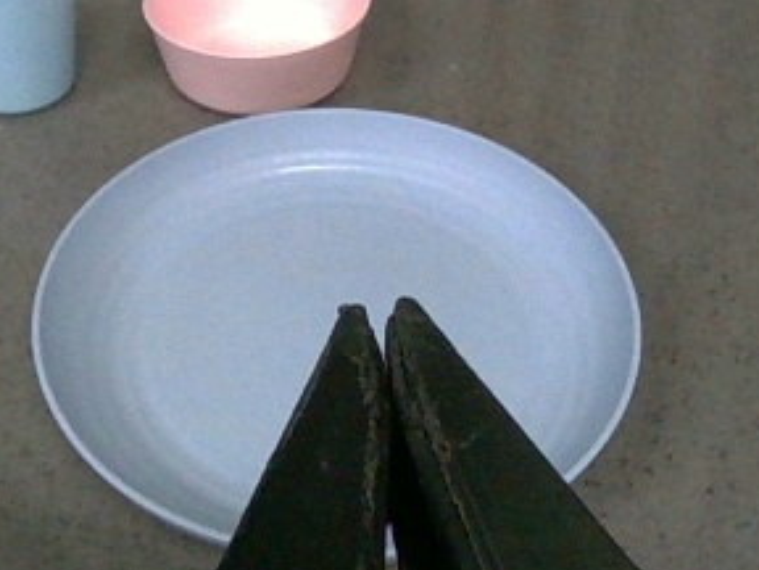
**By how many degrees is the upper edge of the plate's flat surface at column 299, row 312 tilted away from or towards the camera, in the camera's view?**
42° away from the camera

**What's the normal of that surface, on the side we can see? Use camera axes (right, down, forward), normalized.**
x=0.03, y=-0.69, z=-0.72

